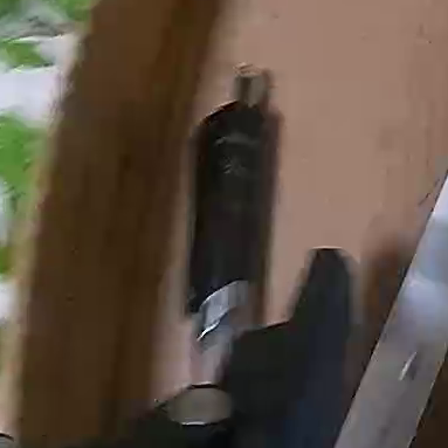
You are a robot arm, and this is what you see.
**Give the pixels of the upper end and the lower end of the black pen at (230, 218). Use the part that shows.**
(250, 70) and (217, 367)

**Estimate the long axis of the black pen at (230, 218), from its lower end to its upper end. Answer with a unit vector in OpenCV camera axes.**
(0.12, -0.96, 0.26)

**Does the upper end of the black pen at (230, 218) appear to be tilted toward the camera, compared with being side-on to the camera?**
no

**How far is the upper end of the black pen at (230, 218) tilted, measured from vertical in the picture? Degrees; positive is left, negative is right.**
-6

